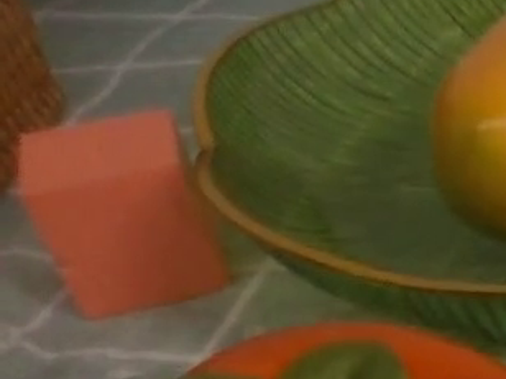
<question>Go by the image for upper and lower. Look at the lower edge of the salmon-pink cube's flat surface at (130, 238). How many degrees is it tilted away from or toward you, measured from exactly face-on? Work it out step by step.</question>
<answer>Normal (right, down, forward): [0.01, 0.42, -0.91]
Result: 27 deg away</answer>
